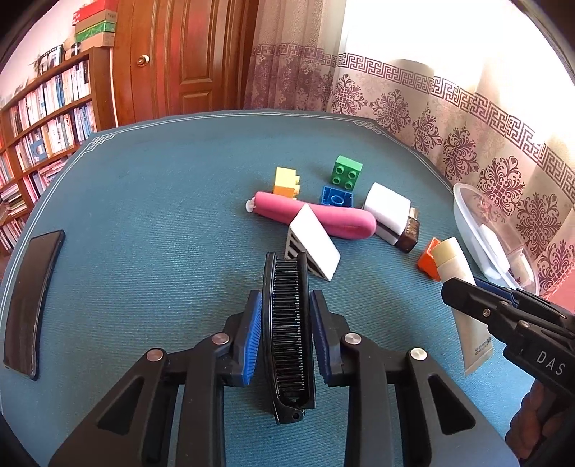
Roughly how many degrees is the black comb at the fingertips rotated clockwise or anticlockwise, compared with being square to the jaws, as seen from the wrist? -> 4 degrees anticlockwise
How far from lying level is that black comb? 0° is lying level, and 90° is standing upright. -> 12 degrees
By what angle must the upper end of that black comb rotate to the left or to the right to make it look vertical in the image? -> turn it 3 degrees right
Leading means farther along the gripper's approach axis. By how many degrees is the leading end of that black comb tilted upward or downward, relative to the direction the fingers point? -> 46 degrees up
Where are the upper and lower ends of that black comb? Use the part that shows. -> 283,252 and 293,423
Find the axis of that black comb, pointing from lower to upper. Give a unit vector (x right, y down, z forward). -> [-0.06, -0.86, 0.51]
